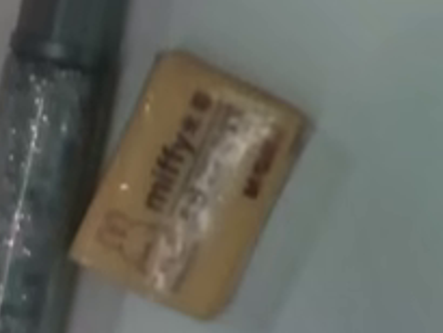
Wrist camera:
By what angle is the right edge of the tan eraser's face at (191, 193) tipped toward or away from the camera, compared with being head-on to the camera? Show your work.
Normal (right, down, forward): (-0.18, 0.08, -0.98)
Result: 12° toward the camera
